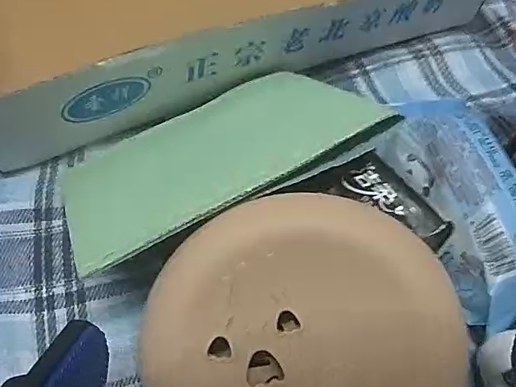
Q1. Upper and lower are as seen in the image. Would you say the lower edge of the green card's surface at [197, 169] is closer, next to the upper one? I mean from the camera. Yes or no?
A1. Yes.

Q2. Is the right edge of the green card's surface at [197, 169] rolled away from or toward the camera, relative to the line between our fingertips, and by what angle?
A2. Toward the camera by 12 degrees.

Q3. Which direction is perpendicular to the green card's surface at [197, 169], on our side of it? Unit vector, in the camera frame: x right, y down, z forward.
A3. [-0.26, -0.80, -0.54]

